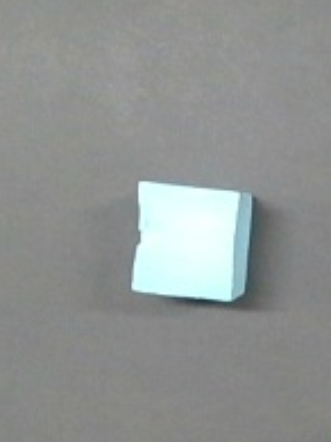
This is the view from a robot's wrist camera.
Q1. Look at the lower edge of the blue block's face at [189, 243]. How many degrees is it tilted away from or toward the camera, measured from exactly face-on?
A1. away from the camera by 1°

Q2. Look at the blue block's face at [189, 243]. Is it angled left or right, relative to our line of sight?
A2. left

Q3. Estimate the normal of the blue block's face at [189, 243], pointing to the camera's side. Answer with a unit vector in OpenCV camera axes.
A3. (-0.22, 0.00, -0.98)

